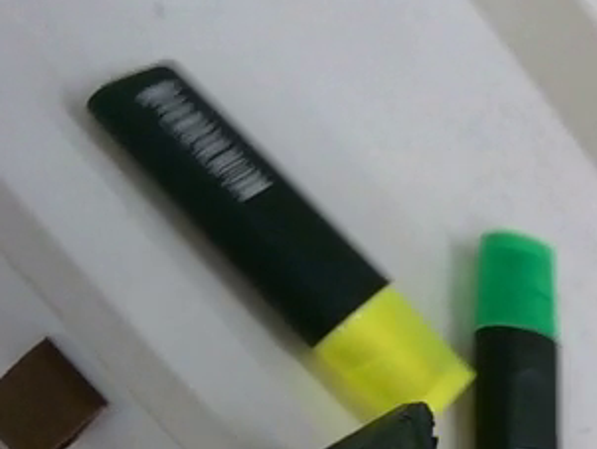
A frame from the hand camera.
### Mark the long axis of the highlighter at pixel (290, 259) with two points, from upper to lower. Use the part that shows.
(123, 73) and (432, 416)

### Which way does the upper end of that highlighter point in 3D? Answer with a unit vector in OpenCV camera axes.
[-0.63, -0.76, 0.15]

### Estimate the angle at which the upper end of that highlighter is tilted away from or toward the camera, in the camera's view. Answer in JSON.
{"direction": "away", "degrees": 8}

